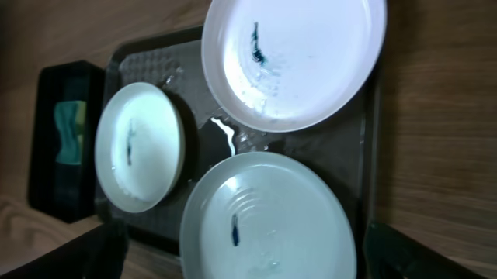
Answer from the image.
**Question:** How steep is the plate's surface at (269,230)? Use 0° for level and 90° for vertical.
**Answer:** 2°

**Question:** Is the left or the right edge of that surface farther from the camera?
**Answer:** left

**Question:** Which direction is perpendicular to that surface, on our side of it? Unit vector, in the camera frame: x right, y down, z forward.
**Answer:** x=-0.46, y=-0.08, z=-0.88

